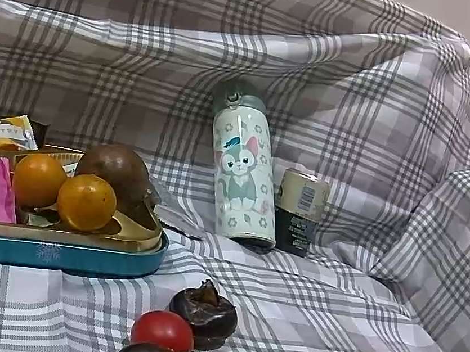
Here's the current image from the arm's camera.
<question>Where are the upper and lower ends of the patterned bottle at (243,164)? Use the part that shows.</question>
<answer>(236,80) and (246,249)</answer>
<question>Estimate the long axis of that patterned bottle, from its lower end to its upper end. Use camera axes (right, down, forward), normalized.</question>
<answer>(-0.01, -0.91, 0.42)</answer>
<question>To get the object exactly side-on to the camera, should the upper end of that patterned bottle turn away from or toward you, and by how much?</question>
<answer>turn it toward me by 27 deg</answer>
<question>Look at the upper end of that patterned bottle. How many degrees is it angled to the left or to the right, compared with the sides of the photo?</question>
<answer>to the left by 3 deg</answer>
